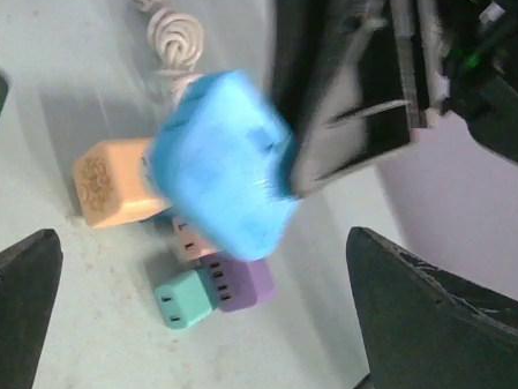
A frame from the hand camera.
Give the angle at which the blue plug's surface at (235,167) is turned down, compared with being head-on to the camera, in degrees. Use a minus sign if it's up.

4

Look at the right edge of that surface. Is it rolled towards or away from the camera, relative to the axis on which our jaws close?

Away

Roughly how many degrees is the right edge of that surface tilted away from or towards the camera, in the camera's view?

Away by 39°

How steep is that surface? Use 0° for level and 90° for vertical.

27°

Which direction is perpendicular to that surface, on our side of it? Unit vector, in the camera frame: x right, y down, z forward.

(0.66, 0.10, -0.75)

